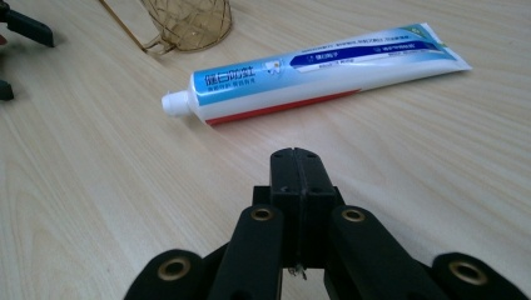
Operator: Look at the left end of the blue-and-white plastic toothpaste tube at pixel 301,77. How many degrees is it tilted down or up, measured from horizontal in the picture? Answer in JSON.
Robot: {"direction": "down", "degrees": 13}
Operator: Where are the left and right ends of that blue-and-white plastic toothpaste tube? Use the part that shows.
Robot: 164,110 and 469,38
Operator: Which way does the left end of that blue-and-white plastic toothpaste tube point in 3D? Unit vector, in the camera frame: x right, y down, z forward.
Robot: [-0.97, 0.24, -0.04]
